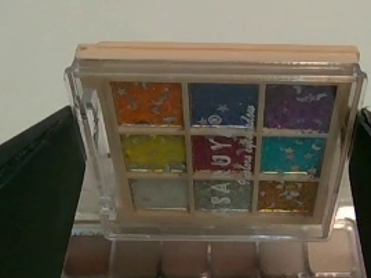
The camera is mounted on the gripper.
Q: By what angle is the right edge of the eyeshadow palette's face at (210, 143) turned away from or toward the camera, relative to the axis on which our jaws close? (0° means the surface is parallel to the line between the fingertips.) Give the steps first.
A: Normal (right, down, forward): [-0.08, 0.71, -0.70]
Line between the fingertips: [0.99, 0.02, -0.10]
Result: 0°.
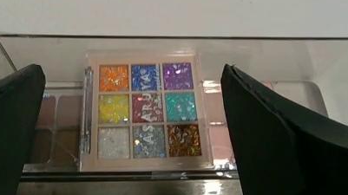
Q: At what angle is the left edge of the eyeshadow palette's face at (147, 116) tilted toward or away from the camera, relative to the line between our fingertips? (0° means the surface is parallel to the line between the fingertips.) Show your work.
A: Normal (right, down, forward): [0.11, -0.35, -0.93]
Line between the fingertips: [1.00, 0.00, 0.08]
Result: Toward by 2°.
